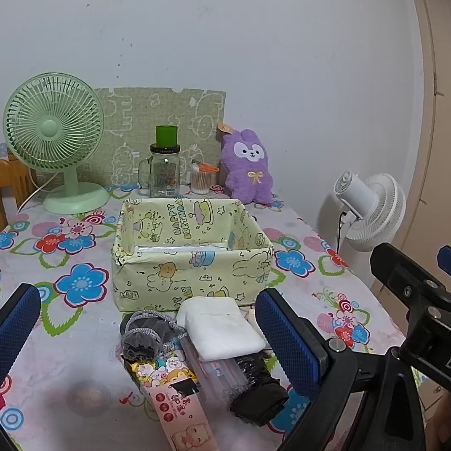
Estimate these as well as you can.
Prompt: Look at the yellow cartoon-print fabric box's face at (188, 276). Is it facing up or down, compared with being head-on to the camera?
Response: Down.

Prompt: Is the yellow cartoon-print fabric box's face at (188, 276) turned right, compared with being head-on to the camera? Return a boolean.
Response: True

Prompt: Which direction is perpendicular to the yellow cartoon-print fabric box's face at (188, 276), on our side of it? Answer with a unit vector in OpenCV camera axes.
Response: (0.30, 0.50, -0.82)

